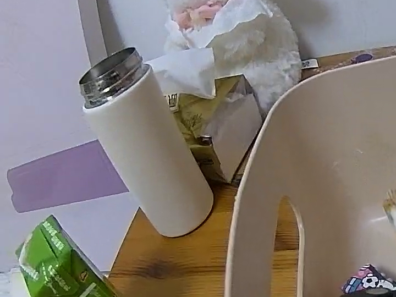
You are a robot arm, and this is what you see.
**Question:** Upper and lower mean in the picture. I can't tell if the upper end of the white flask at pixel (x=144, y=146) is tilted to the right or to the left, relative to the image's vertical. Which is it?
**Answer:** Left

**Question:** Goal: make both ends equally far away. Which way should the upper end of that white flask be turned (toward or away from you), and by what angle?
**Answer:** Turn it away from me by 26°

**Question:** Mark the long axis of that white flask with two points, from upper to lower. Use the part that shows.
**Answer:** (x=102, y=60) and (x=195, y=228)

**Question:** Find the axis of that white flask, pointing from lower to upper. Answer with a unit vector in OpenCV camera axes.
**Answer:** (-0.42, -0.77, -0.48)

